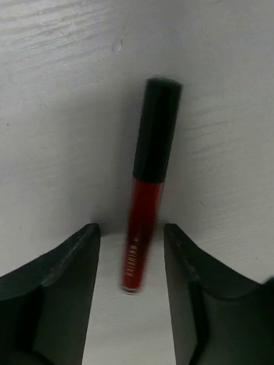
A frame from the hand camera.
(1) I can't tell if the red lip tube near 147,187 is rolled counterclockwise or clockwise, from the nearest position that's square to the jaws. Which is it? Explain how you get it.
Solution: Ends: upper 163,78; lower 131,293
Axis, lower to upper (right, down, forward): [0.12, -0.92, -0.37]
Fingers: [0.02, -0.75, 0.66]
Result: clockwise
